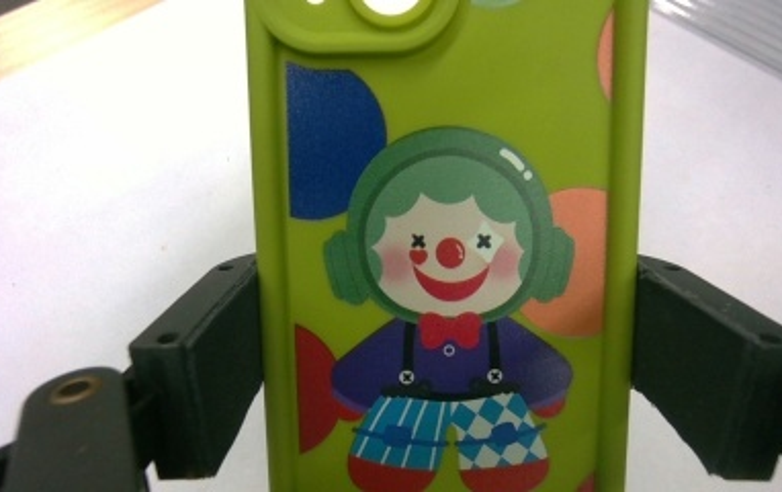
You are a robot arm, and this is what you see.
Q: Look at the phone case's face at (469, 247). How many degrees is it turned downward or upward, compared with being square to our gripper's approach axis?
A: 10° up
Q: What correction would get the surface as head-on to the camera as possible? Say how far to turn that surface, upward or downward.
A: turn it 8° up
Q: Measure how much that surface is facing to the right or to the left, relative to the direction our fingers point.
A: 0°
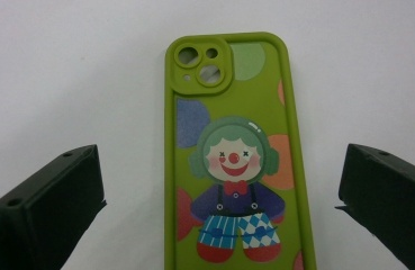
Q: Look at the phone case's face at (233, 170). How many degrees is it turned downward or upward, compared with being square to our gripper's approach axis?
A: 32° up
